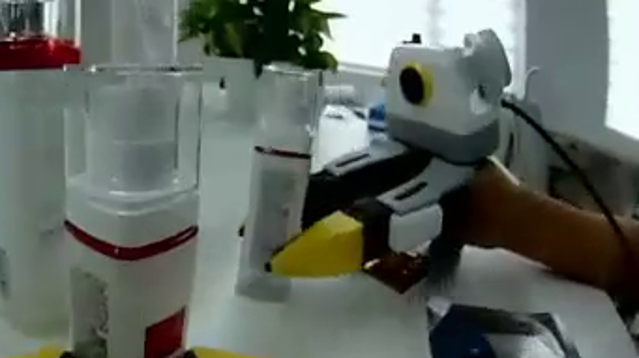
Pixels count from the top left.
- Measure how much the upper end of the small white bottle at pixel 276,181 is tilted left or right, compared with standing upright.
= right by 3°
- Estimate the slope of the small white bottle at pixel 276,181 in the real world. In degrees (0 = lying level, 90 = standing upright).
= 87°
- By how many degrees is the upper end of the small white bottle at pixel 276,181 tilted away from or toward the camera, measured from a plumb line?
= 0°
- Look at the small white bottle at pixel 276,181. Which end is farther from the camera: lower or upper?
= lower
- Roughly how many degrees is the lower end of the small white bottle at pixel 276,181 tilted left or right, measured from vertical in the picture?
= left by 10°
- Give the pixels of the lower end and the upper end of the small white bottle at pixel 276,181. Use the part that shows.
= 250,296 and 293,65
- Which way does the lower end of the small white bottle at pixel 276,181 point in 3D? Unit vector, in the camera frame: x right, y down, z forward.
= x=-0.20, y=0.95, z=0.25
